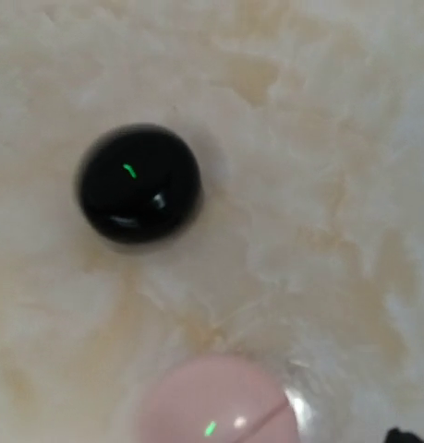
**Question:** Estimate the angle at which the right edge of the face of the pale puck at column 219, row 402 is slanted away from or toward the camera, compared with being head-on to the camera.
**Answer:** 7° toward the camera

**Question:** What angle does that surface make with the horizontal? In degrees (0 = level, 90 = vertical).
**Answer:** 1°

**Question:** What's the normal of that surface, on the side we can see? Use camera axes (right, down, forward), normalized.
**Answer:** (-0.14, -0.45, -0.88)

